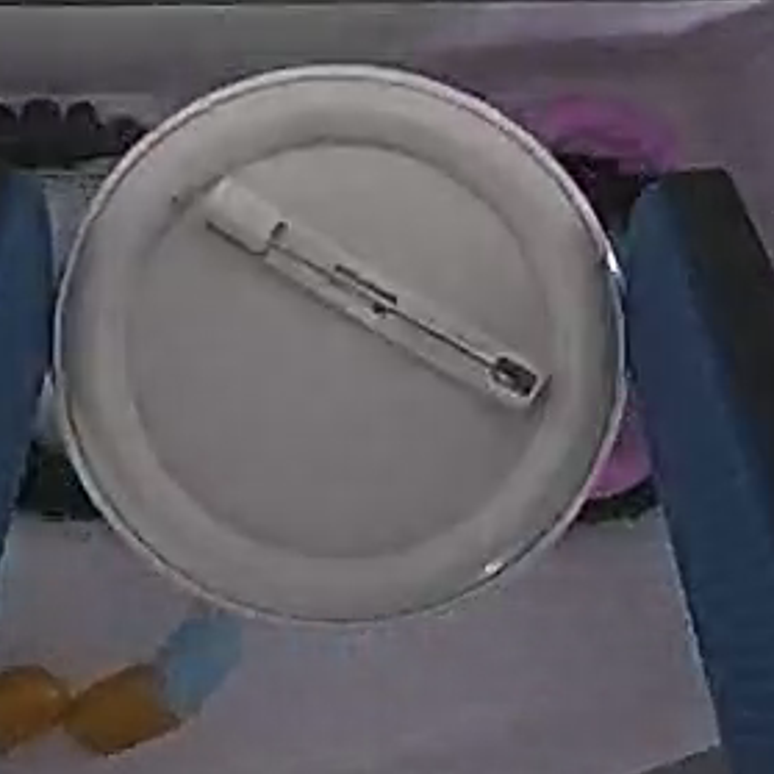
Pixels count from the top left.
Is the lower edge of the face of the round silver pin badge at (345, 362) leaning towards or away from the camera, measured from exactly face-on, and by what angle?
0°.
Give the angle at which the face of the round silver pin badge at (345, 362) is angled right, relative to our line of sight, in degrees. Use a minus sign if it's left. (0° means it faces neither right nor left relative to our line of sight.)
3
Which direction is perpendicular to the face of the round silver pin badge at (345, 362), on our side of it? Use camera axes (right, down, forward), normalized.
x=0.08, y=0.01, z=-1.00
